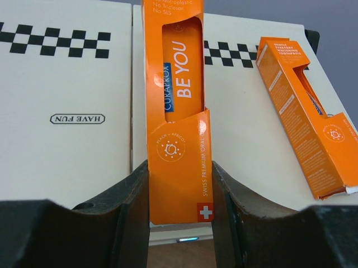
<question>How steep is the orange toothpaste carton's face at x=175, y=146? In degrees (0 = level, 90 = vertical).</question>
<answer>23 degrees.</answer>
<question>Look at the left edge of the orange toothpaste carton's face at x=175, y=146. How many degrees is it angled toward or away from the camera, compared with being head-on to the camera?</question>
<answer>Toward by 2 degrees.</answer>
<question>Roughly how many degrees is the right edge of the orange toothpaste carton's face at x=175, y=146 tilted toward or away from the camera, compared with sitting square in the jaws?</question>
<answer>Away by 4 degrees.</answer>
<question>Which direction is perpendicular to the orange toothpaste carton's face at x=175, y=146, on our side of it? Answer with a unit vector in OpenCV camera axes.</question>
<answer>(0.04, -0.13, -0.99)</answer>
